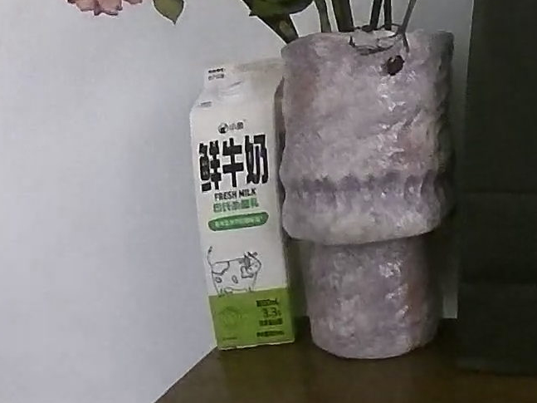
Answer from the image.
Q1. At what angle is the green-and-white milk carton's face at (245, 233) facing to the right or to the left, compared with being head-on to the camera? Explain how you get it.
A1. Normal (right, down, forward): (-0.25, 0.16, -0.95)
Result: To the left by 17°

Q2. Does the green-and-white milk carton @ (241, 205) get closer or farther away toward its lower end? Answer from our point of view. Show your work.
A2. Ends: lower (256, 348); upper (239, 63)
Axis, upper to lower (right, down, forward): (0.09, 0.99, 0.13)
Result: Farther away

